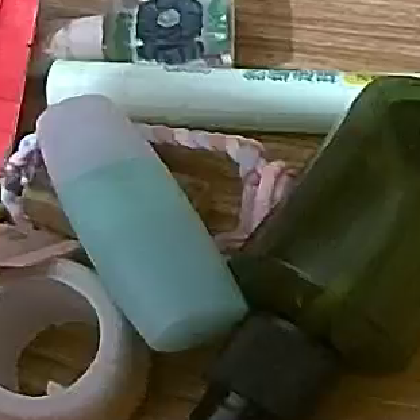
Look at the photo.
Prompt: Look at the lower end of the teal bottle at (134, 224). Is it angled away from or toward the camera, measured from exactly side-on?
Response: Toward

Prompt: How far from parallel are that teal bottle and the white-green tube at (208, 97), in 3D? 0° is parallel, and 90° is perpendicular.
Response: 52°

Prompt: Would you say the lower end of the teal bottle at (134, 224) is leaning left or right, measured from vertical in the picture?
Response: Right

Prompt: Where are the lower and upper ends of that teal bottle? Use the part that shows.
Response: (206, 345) and (66, 100)

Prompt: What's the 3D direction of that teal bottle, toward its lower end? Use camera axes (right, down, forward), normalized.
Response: [0.44, 0.67, -0.60]

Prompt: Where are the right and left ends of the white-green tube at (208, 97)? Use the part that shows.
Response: (371, 114) and (46, 75)

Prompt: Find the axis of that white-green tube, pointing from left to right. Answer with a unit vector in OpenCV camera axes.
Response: [0.98, 0.13, -0.15]

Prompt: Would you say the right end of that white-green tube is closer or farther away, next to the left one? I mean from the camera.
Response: Closer

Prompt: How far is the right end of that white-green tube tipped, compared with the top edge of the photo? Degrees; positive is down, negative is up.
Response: 7

